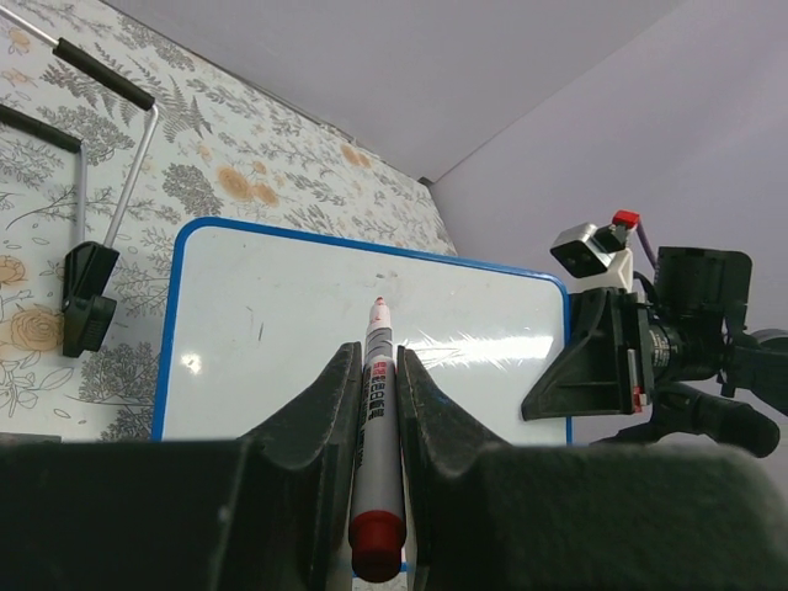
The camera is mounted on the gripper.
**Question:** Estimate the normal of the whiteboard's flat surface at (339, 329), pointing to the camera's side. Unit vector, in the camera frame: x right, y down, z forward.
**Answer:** (0.45, -0.11, -0.89)

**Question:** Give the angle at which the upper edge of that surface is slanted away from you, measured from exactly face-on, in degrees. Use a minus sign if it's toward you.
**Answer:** 3

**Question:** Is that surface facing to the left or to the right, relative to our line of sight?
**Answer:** Right

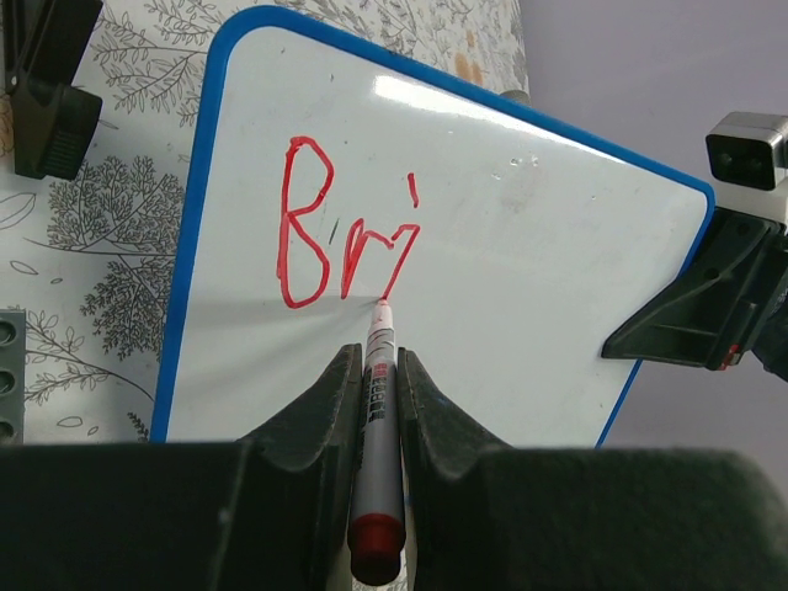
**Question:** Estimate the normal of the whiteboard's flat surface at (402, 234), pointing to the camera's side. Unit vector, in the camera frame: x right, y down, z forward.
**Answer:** (0.47, 0.39, -0.79)

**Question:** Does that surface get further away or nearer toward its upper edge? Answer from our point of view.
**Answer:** Nearer

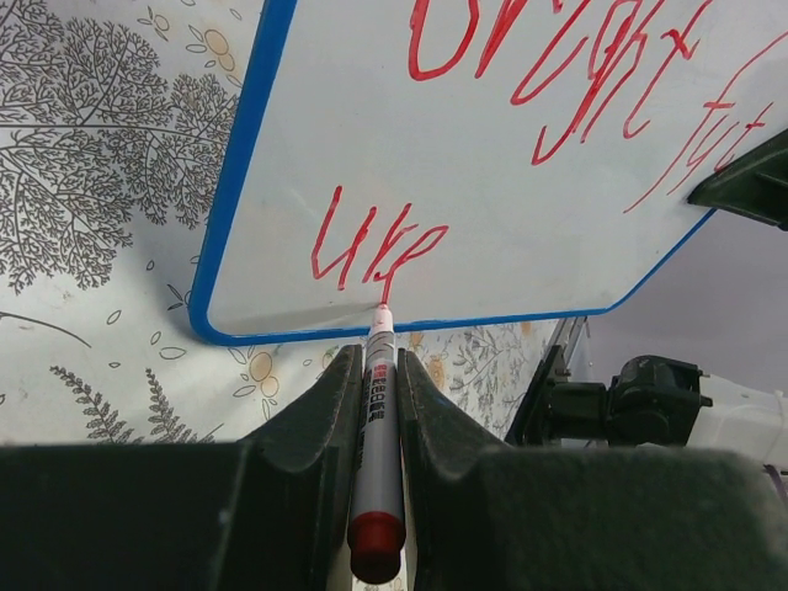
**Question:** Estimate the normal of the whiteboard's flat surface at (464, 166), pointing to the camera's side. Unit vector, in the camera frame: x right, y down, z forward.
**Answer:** (0.45, 0.70, -0.55)

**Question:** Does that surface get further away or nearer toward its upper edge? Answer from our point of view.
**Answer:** Nearer

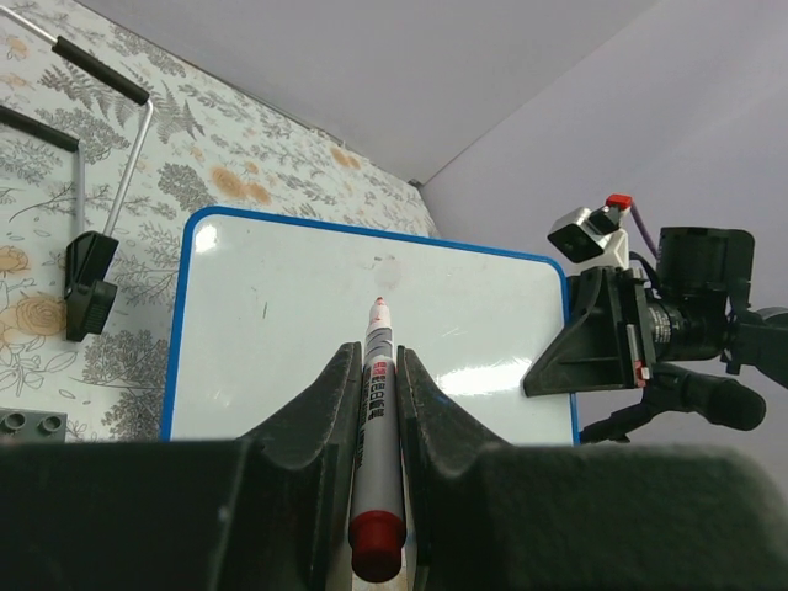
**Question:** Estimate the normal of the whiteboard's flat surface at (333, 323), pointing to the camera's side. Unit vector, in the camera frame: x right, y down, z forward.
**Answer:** (0.41, -0.22, -0.88)

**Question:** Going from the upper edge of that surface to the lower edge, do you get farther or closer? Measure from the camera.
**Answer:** Closer

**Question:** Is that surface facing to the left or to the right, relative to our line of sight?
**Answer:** Right

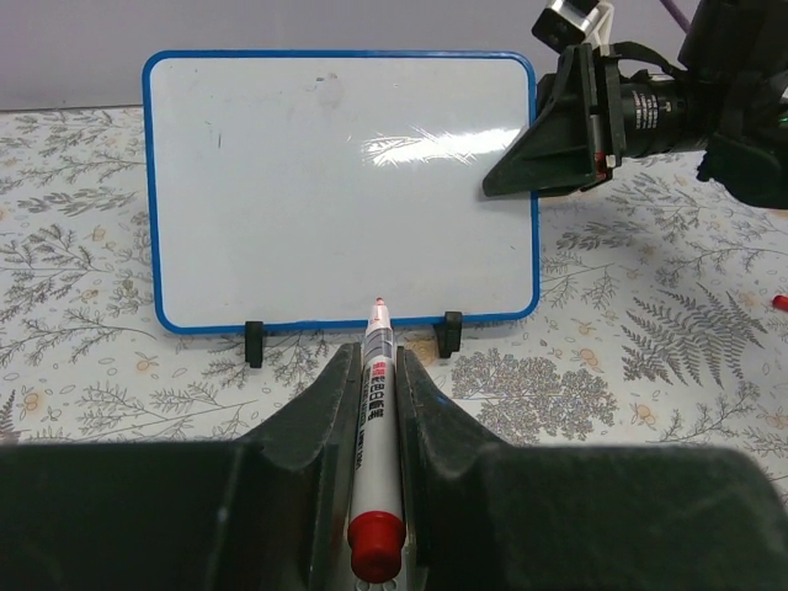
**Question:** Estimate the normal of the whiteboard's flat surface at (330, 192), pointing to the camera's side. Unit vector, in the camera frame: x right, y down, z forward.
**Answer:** (0.11, 0.04, -0.99)

